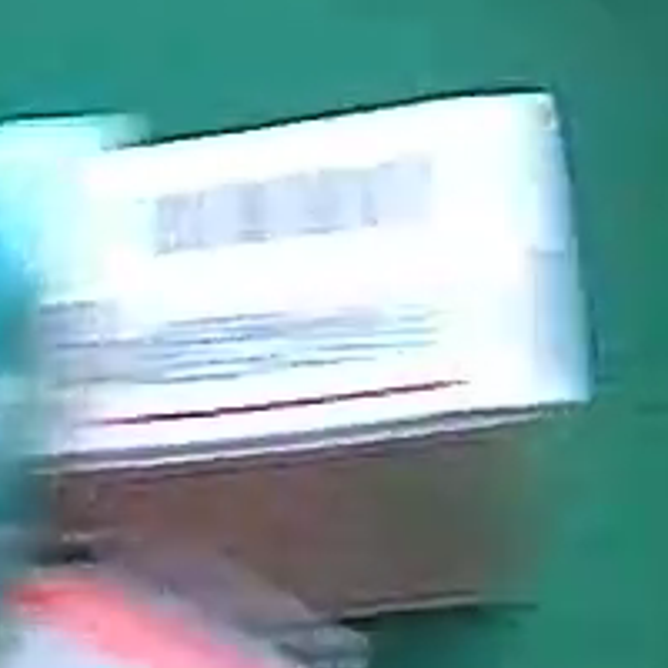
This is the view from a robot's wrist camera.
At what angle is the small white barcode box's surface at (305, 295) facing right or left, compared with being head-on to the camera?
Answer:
Left by 6 degrees.
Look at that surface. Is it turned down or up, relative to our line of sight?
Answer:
Up.
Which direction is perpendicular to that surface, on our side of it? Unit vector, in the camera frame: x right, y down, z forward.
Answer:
(-0.07, -0.57, -0.82)
